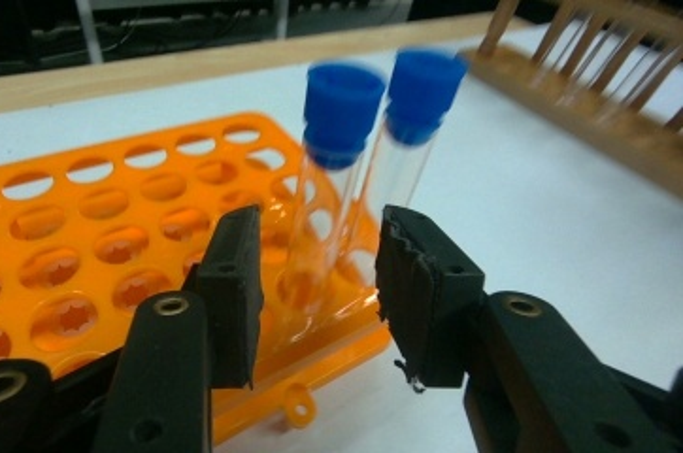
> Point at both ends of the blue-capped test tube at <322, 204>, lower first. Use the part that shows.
<294, 339> and <351, 64>
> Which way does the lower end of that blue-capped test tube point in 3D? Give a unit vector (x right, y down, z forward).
x=-0.18, y=0.70, z=0.69
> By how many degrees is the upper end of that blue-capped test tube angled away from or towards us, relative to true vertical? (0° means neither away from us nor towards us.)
1° away from us
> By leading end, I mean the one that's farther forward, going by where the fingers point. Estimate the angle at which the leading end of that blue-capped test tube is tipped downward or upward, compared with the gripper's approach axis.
62° downward
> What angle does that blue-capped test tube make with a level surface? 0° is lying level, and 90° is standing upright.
89°
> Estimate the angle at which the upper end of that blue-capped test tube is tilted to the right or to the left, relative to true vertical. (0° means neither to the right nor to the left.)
0°
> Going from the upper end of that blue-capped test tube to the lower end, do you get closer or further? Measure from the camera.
Further
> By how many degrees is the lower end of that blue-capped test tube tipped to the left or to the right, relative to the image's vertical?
12° to the left
